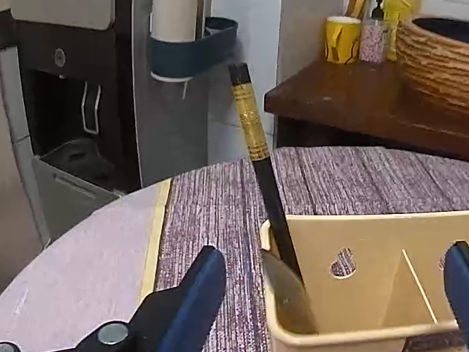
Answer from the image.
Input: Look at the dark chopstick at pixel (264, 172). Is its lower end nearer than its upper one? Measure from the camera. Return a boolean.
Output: false
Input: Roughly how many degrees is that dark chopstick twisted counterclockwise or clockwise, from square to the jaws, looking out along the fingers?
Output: 13° CCW
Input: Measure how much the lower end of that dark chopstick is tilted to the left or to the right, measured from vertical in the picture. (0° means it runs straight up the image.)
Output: 15° right
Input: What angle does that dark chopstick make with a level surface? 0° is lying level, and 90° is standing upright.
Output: 66°
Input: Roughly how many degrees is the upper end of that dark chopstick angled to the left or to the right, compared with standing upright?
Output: 18° left
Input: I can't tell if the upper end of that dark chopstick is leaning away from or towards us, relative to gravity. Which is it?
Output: away
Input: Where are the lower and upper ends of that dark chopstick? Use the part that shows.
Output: (295, 280) and (235, 62)
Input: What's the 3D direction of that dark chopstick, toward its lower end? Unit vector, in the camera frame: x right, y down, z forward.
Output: (0.27, 0.94, 0.22)
